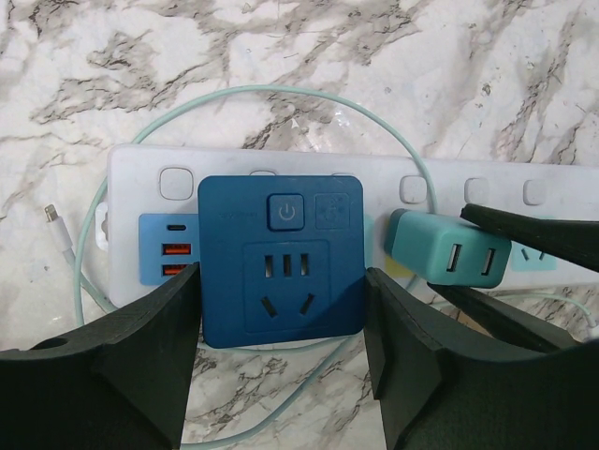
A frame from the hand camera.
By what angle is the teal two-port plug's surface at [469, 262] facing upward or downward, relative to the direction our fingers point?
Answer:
37 deg up
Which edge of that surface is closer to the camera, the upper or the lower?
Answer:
Upper
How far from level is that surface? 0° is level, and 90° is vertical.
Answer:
12 deg
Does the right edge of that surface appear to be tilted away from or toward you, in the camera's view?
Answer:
Away
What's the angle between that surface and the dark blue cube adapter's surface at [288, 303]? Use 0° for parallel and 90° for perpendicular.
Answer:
12 deg
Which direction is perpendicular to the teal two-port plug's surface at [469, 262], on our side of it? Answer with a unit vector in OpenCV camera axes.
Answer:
(0.18, 0.22, -0.96)
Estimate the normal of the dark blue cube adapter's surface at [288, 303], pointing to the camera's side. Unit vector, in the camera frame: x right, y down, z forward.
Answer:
(0.22, 0.01, -0.98)
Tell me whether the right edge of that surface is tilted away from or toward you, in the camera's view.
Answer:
Away
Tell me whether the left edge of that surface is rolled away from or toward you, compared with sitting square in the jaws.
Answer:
Toward
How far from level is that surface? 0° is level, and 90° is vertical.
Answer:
1 deg
